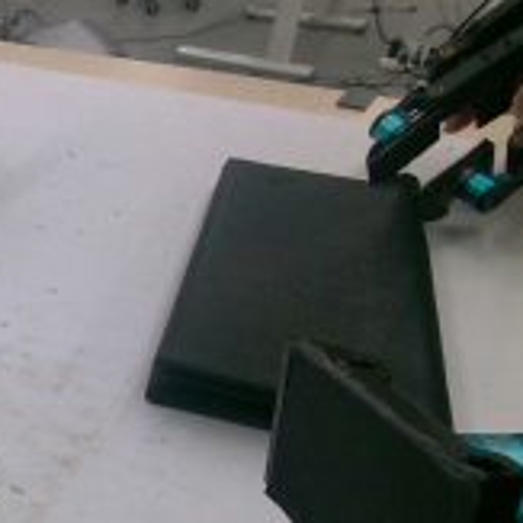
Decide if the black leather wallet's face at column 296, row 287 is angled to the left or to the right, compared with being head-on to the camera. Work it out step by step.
Normal (right, down, forward): x=0.23, y=-0.84, z=-0.50
Result: right
